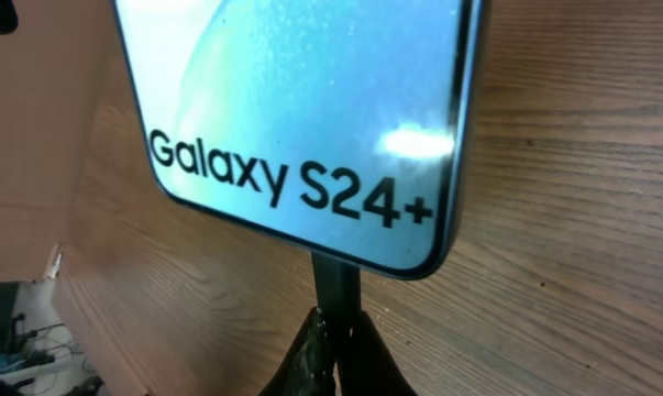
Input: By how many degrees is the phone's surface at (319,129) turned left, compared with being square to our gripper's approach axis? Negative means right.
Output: 27
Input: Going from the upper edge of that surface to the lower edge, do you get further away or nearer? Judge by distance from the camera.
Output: Further away.
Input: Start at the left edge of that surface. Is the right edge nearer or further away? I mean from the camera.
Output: Nearer.
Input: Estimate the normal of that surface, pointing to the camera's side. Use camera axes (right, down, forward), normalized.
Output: (-0.51, 0.32, -0.80)
